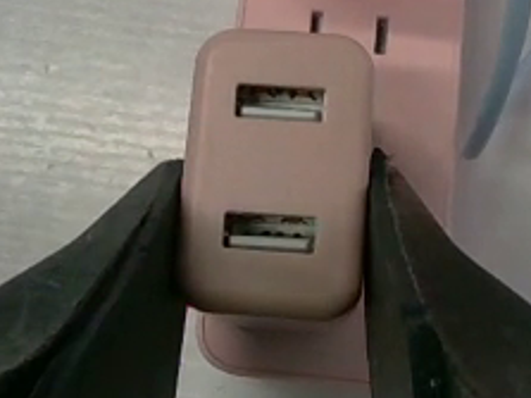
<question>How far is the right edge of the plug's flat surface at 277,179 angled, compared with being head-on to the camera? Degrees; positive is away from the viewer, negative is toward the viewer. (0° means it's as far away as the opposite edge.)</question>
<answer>-4</answer>
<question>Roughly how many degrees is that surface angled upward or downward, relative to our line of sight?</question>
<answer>4 deg up</answer>
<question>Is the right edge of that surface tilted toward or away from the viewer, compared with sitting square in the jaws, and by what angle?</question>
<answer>1 deg toward</answer>
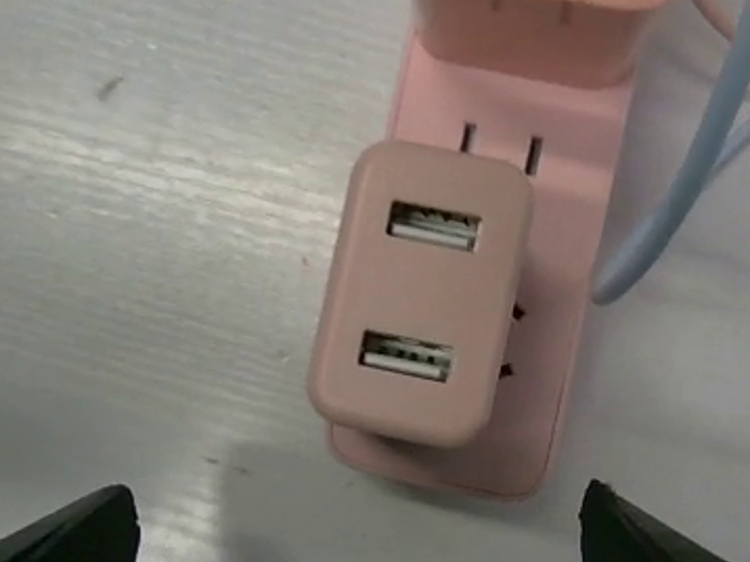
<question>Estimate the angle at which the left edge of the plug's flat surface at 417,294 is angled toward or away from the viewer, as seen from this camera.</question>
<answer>2 deg away</answer>
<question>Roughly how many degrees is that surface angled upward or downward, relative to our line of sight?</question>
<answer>8 deg up</answer>
